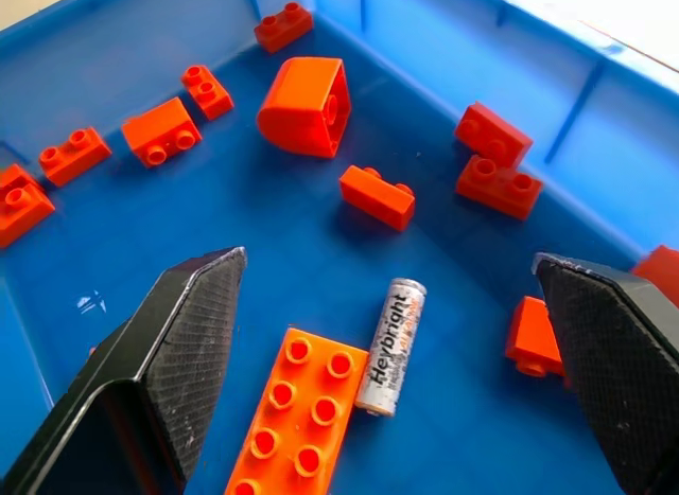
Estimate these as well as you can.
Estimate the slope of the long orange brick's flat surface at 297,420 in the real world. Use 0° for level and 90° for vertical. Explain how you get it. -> Normal (right, down, forward): (-0.08, -0.41, -0.91)
Up: (-0.09, -0.43, -0.90)
Result: 1°.
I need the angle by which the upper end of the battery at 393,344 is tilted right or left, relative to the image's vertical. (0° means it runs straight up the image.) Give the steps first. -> Ends: upper 412,279; lower 373,413
Result: 16° right.
